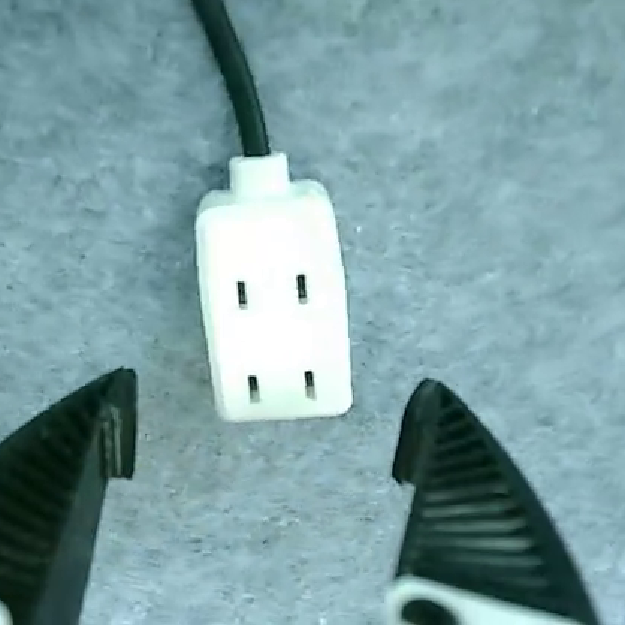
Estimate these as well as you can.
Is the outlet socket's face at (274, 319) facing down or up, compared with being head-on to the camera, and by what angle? Down by 22 degrees.
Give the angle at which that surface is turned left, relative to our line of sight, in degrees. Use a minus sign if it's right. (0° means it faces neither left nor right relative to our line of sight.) -3
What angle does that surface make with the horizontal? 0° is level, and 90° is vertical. 9 degrees.
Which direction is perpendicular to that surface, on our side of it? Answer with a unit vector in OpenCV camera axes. [0.09, 0.36, -0.93]
